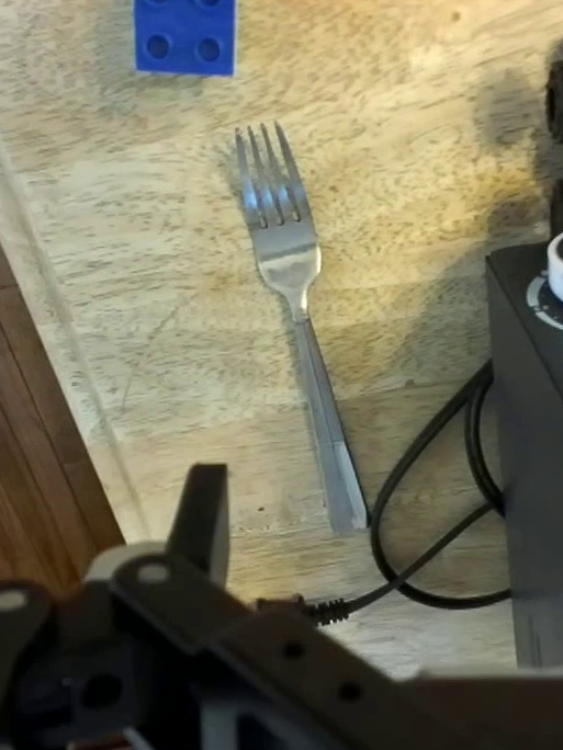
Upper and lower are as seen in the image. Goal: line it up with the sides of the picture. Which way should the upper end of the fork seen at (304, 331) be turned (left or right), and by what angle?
turn it 14° right
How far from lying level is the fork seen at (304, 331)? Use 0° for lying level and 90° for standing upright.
0°
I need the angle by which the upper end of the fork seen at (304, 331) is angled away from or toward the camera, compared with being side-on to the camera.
25° toward the camera
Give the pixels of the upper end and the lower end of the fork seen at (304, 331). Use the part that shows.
(254, 124) and (352, 530)
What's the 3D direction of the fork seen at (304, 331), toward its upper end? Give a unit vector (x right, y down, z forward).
x=-0.23, y=-0.87, z=-0.44
